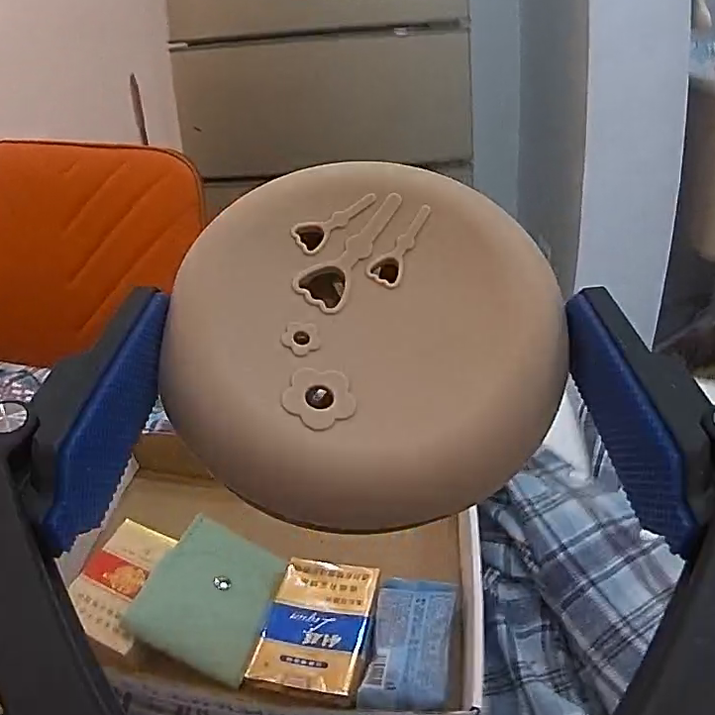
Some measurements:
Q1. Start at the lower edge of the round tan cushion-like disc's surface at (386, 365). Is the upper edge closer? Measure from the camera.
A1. no

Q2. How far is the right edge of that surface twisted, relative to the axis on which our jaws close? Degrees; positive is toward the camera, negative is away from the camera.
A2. 0

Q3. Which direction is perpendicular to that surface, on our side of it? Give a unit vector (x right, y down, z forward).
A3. x=-0.02, y=-0.45, z=-0.89

